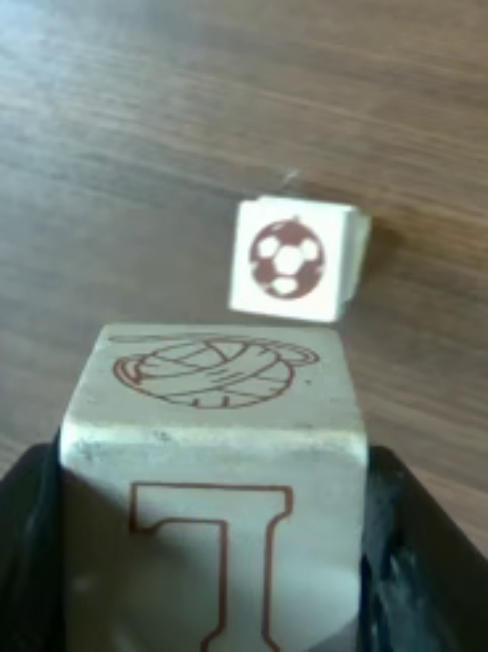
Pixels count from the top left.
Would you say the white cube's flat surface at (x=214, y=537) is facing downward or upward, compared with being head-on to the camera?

Downward.

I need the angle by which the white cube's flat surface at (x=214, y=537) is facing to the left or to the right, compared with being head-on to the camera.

0 degrees.

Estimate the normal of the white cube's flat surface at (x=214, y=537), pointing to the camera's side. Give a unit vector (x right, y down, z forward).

(0.03, 0.29, -0.96)

